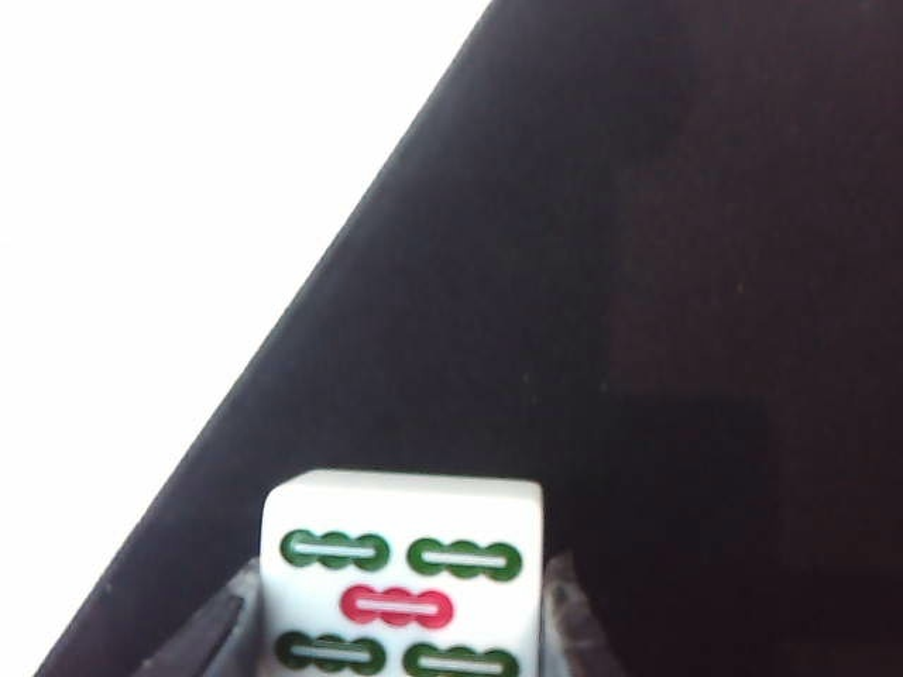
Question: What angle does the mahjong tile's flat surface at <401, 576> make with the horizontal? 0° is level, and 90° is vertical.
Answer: 3°

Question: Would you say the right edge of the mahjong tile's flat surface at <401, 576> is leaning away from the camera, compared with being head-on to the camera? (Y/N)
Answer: N

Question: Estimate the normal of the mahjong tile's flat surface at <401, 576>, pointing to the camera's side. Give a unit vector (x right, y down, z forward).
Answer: x=-0.07, y=-0.01, z=-1.00

